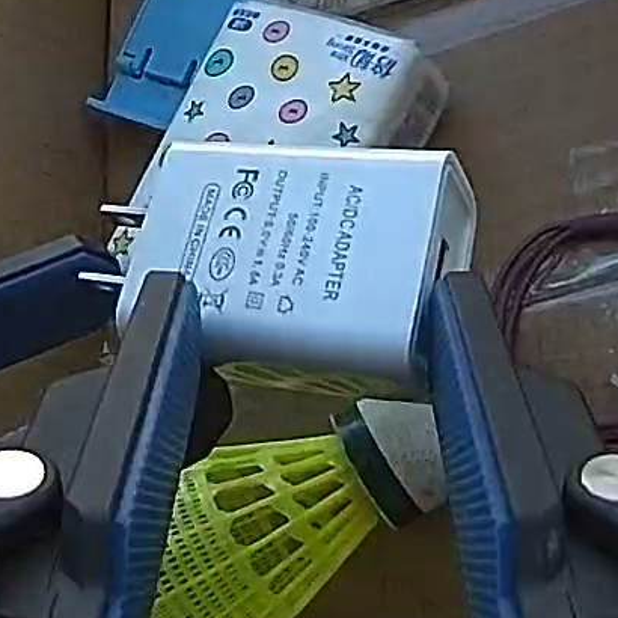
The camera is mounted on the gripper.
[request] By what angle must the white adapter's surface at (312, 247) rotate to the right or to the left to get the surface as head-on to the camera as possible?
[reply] turn it 17 deg right
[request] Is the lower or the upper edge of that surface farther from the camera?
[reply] upper
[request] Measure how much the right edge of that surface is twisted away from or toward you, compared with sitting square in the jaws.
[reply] 16 deg toward
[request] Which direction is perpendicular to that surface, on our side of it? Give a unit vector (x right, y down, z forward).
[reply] [-0.27, -0.38, -0.89]
